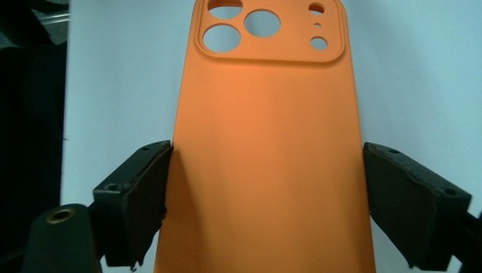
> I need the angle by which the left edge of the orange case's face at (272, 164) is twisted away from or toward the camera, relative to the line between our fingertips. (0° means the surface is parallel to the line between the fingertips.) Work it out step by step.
Normal (right, down, forward): (0.00, -0.28, -0.96)
Line between the fingertips: (1.00, 0.01, 0.01)
Result: 1 deg away from the camera.
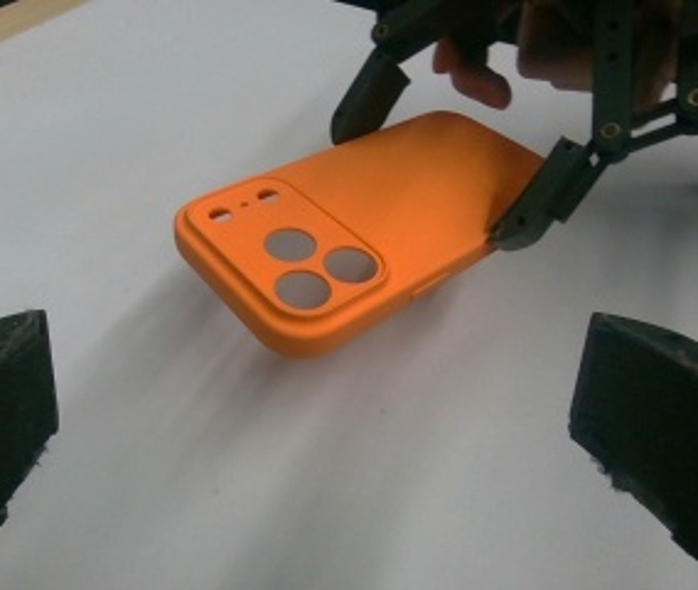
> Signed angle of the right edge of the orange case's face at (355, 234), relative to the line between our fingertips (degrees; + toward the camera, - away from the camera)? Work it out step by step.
Normal (right, down, forward): (0.22, -0.65, -0.73)
Line between the fingertips: (0.99, 0.00, 0.15)
Result: -6
